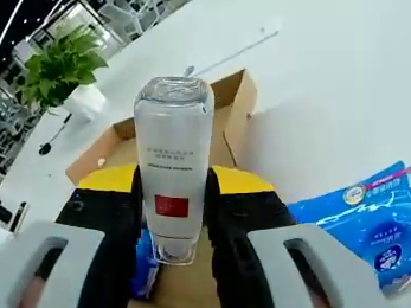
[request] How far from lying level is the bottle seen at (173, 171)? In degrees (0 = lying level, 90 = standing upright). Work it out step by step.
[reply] Ends: lower (173, 263); upper (172, 77)
Axis, upper to lower (right, down, forward): (-0.04, 0.82, 0.57)
Up: (-0.58, -0.50, -0.65)
Result: 49°
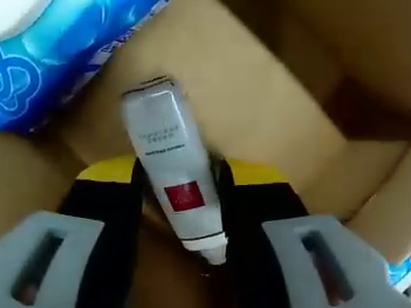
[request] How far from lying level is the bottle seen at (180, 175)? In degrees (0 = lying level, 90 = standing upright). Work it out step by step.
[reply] Ends: lower (213, 267); upper (150, 80)
Axis, upper to lower (right, down, forward): (0.25, 0.88, 0.40)
Up: (0.08, 0.39, -0.92)
Result: 0°
